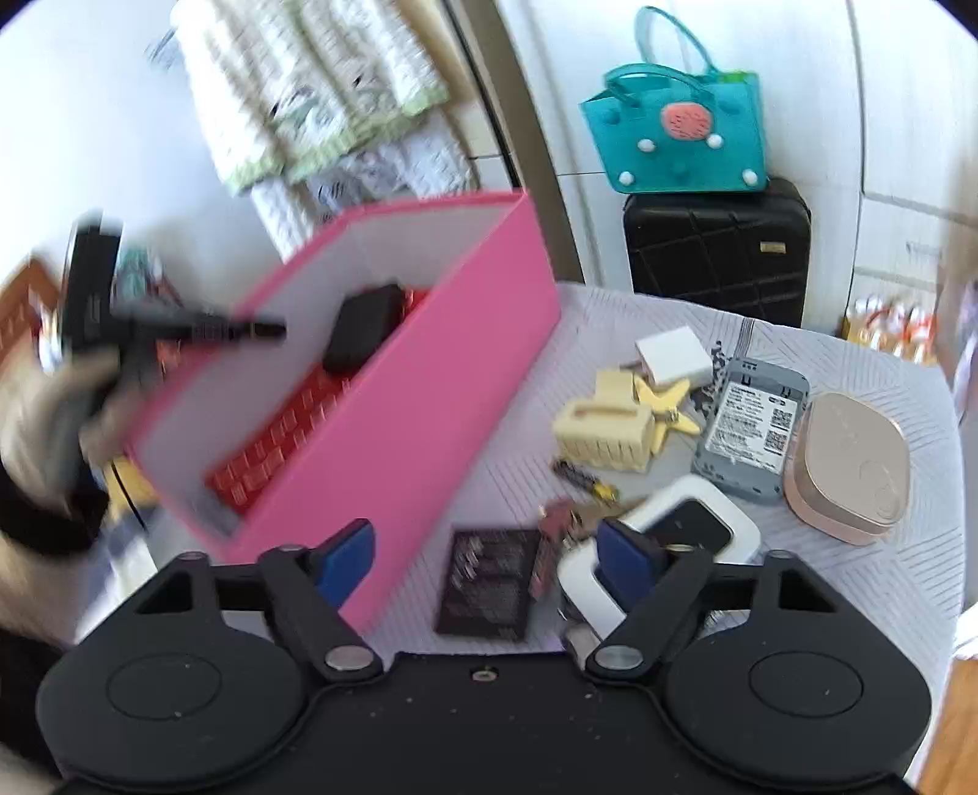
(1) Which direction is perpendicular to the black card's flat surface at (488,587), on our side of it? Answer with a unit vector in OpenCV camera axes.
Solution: x=-0.36, y=-0.65, z=-0.67
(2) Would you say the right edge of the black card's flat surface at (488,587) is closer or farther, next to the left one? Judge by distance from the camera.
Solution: Closer.
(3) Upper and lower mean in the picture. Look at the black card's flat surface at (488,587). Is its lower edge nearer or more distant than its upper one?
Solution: Nearer.
